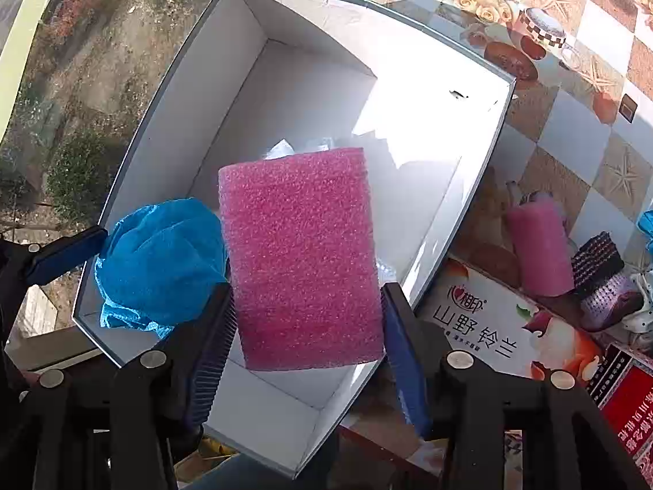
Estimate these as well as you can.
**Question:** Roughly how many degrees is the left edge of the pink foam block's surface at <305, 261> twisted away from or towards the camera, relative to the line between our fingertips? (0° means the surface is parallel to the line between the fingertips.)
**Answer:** 2 deg away

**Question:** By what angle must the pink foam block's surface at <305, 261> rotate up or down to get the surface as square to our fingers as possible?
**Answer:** turn it 14 deg down

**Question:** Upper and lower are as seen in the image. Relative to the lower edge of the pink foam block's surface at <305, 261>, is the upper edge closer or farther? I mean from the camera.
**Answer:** closer

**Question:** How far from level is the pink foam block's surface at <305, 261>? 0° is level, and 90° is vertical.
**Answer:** 11 deg

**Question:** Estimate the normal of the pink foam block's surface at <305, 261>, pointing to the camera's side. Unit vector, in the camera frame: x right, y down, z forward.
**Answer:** x=0.01, y=0.14, z=-0.99

